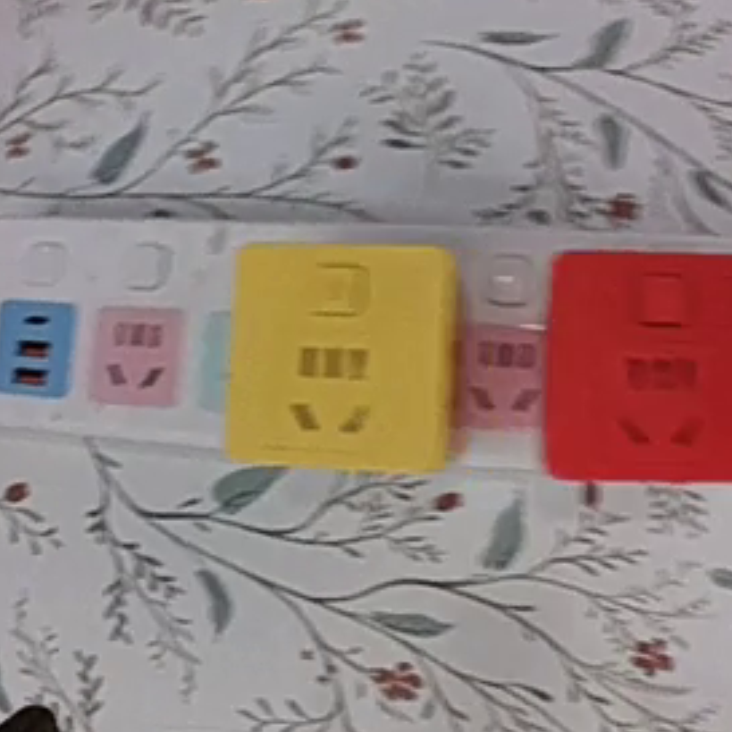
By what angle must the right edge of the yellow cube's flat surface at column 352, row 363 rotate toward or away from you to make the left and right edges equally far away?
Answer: turn it away from me by 13°
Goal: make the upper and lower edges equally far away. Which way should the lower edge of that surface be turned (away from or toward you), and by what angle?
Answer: turn it away from me by 7°
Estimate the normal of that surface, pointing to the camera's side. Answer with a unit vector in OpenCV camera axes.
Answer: x=-0.21, y=-0.12, z=-0.97
